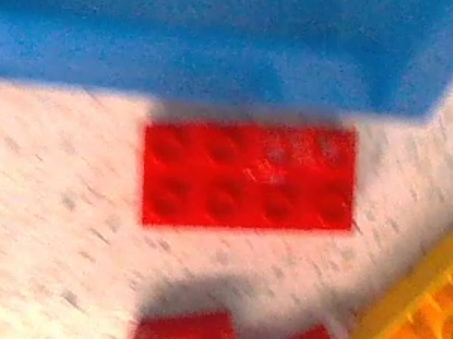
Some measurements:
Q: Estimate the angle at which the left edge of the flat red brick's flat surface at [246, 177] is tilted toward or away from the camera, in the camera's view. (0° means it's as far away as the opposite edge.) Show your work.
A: Normal (right, down, forward): (0.04, 0.04, -1.00)
Result: 4 degrees toward
